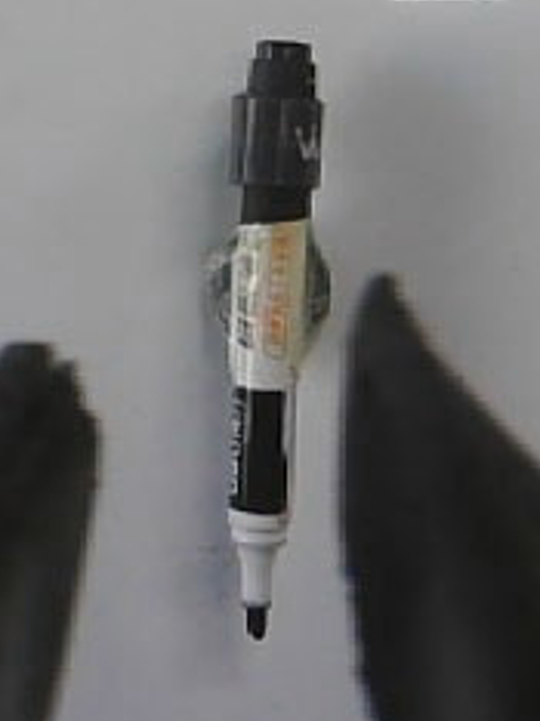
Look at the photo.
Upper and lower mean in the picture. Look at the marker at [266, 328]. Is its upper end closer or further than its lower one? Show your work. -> Ends: upper [280, 41]; lower [252, 636]
Axis, lower to upper (right, down, forward): x=0.05, y=-0.98, z=-0.19
Result: closer
